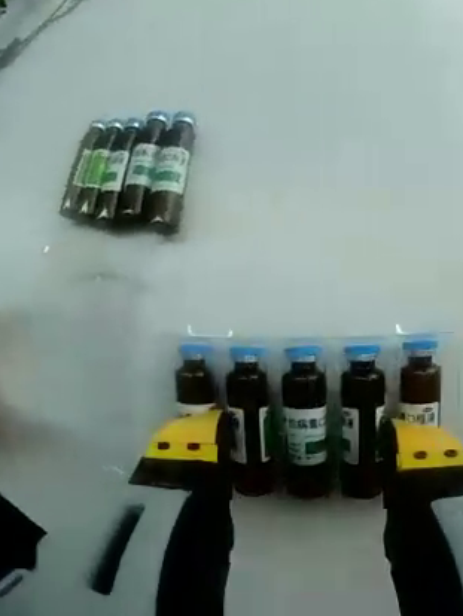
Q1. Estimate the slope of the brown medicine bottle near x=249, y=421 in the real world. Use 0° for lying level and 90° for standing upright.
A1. 6°

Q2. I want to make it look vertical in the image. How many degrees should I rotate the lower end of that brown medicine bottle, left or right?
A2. Turn it left by 3°

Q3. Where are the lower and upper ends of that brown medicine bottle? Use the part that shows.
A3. x=255, y=494 and x=247, y=347

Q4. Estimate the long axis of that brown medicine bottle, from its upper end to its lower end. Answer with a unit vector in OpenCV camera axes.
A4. x=-0.02, y=0.99, z=-0.16

